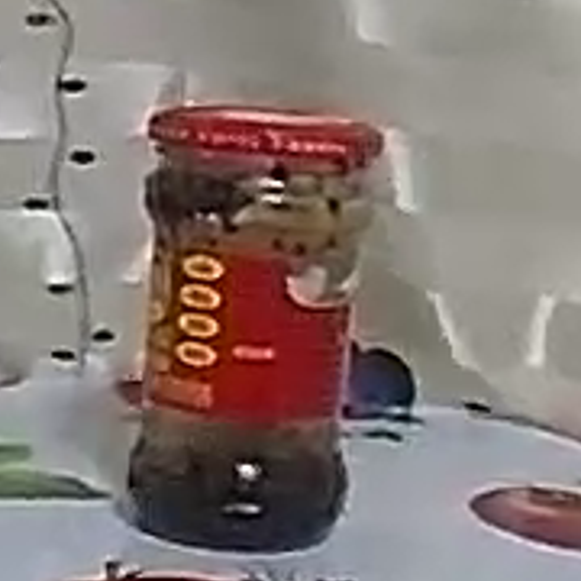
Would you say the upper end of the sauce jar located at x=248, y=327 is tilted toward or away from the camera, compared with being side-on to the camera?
toward
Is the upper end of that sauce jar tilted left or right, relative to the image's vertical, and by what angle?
right by 5°
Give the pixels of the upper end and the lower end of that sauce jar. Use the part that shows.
x=266, y=107 and x=230, y=550
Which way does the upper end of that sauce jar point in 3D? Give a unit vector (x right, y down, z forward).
x=0.09, y=-0.98, z=-0.20
